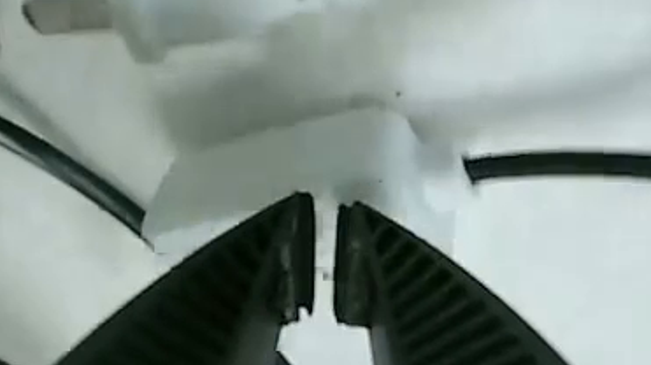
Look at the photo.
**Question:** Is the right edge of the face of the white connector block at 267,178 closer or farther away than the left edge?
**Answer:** closer

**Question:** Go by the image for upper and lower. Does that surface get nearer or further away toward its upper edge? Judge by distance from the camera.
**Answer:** further away

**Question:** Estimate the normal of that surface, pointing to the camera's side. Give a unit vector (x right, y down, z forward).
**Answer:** (-0.45, -0.59, -0.67)

